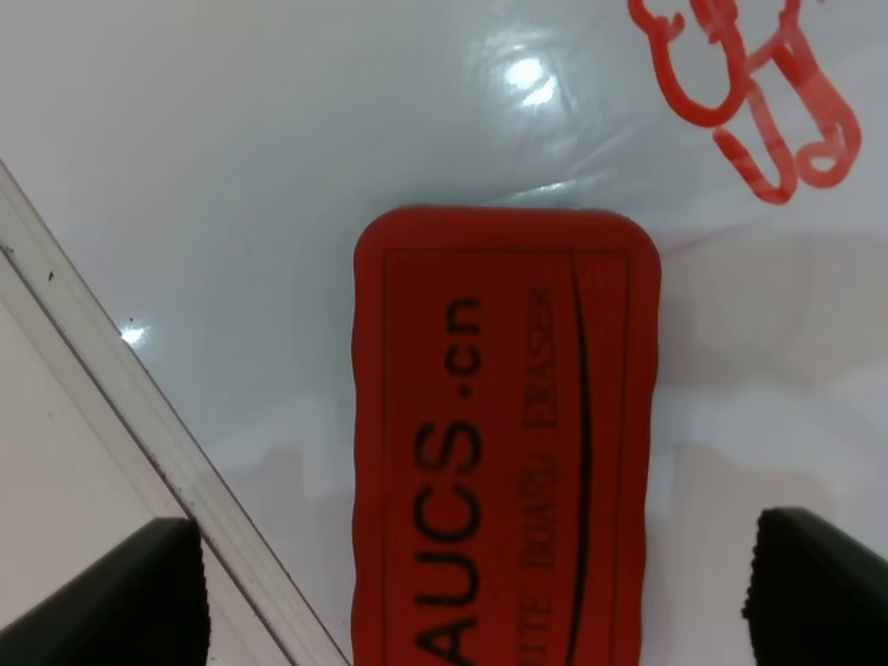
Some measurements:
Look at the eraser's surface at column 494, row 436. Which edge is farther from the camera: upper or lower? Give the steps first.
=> Normal (right, down, forward): (-0.07, 0.17, -0.98)
Result: Lower
